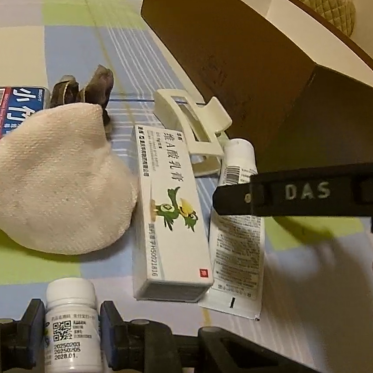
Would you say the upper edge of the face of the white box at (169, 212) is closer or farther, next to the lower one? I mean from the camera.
farther
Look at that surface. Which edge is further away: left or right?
right
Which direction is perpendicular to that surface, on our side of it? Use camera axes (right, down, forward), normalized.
[0.35, -0.65, -0.68]
